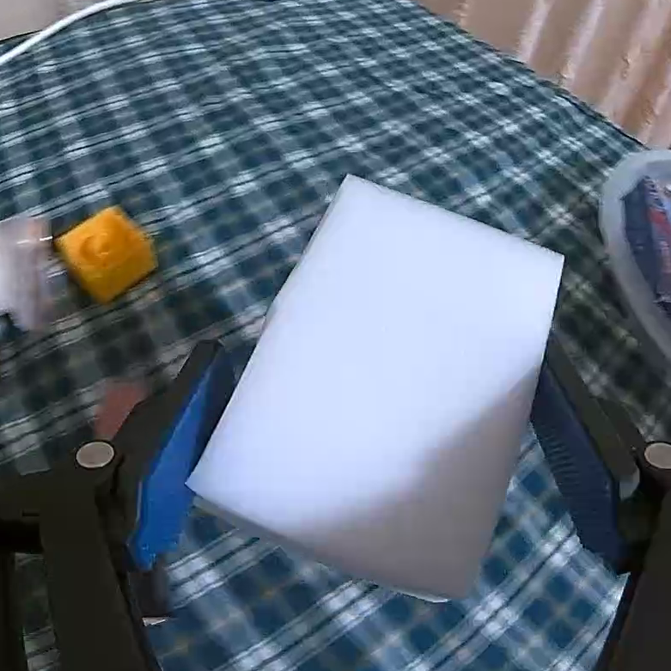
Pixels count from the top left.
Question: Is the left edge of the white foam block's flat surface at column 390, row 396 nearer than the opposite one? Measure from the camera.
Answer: Yes

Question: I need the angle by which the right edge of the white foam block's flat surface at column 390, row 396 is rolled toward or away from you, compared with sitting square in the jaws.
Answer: 8° away

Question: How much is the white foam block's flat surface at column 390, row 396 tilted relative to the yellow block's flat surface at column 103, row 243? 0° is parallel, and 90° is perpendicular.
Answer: 8°

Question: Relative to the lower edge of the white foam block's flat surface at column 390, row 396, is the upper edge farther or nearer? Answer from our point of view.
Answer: Farther

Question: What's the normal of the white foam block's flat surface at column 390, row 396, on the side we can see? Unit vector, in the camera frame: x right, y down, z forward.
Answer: (0.09, -0.35, -0.93)

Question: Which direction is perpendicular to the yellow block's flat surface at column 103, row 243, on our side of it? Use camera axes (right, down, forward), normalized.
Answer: (0.18, -0.45, -0.87)

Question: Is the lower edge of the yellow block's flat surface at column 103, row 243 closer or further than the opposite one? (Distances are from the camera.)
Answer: Closer

